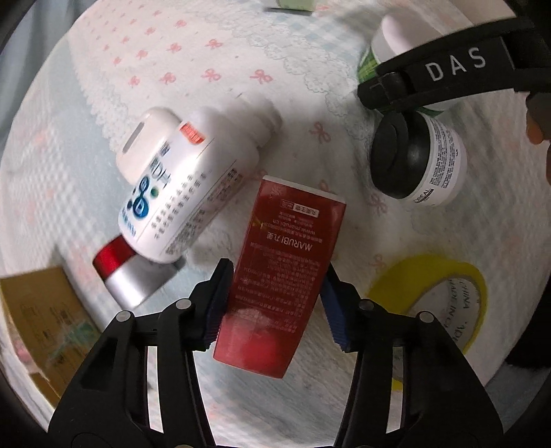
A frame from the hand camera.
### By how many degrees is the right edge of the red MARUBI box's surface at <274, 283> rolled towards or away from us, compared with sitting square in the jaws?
Towards us by 4°.

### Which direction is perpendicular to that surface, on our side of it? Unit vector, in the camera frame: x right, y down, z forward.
x=-0.05, y=-0.01, z=-1.00

